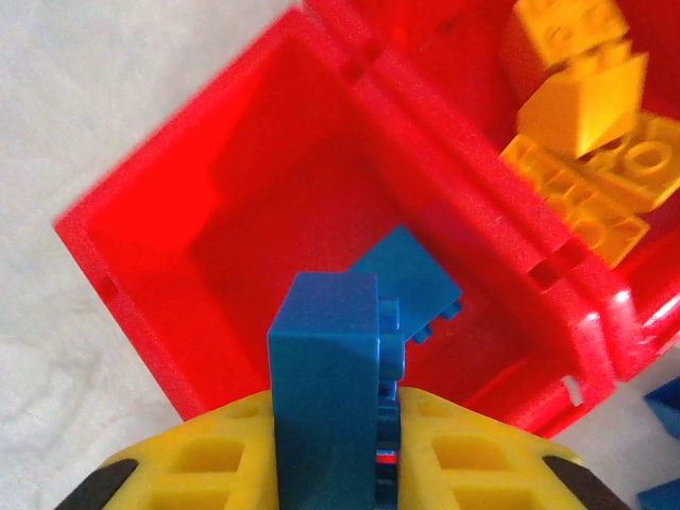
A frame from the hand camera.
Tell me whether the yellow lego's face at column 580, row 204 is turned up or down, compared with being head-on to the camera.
up
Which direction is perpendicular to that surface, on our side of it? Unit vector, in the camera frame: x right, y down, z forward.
x=-0.16, y=-0.11, z=-0.98
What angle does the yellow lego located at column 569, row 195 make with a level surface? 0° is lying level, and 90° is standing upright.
0 degrees
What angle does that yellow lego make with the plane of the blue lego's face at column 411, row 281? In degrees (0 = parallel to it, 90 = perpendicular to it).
0 degrees
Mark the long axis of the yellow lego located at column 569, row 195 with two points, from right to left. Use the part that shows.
column 633, row 252 and column 510, row 143
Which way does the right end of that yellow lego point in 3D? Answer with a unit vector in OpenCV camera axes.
x=0.67, y=0.71, z=-0.20
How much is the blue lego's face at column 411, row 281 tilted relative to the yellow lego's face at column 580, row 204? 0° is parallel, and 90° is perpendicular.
1 degree
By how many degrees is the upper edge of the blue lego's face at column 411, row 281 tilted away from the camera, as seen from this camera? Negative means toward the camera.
2
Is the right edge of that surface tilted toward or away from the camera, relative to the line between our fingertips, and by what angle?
toward the camera by 11 degrees
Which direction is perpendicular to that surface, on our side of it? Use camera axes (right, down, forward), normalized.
x=-0.17, y=-0.10, z=-0.98
